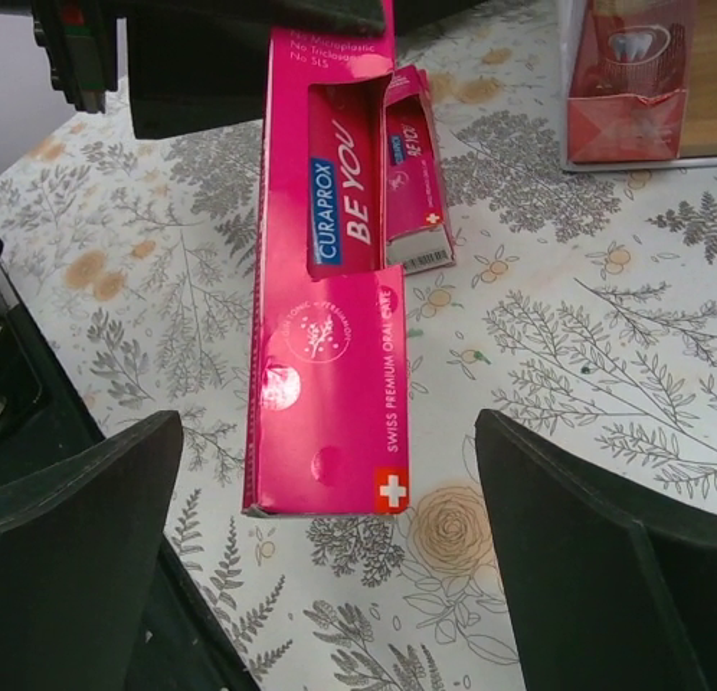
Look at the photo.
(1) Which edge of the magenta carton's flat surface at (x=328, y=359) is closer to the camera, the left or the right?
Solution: left
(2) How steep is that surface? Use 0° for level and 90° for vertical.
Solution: 33 degrees
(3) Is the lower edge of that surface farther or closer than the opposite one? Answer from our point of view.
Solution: closer
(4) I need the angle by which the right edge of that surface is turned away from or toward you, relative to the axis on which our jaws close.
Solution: away by 9 degrees
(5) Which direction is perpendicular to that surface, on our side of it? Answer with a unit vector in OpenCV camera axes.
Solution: (0.19, -0.30, -0.93)
